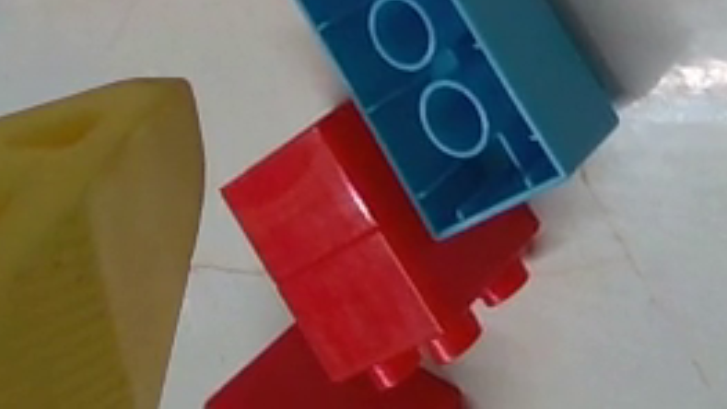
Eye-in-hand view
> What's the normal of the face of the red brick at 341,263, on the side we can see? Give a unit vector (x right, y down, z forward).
[-0.59, 0.47, -0.65]
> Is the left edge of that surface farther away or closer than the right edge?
farther away
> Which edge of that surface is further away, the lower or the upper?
lower
